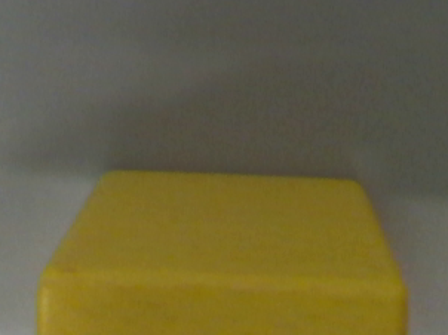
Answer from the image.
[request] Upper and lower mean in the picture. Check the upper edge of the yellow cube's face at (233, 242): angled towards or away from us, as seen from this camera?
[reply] Away
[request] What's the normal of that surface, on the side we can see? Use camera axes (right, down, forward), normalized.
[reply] (0.05, -0.96, -0.28)
